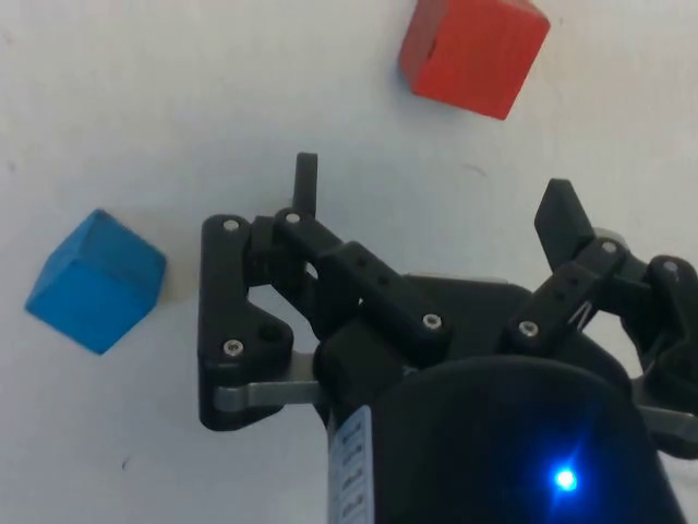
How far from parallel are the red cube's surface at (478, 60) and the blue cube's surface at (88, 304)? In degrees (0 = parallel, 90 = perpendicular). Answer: 1°
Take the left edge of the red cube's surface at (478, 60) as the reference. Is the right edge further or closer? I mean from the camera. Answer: further
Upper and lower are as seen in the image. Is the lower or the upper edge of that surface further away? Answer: the lower edge
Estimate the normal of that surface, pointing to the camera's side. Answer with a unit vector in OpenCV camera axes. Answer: [0.09, 0.57, -0.82]
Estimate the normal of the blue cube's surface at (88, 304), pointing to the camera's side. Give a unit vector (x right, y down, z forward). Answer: [0.10, 0.57, -0.81]
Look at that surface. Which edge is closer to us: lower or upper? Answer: the upper edge
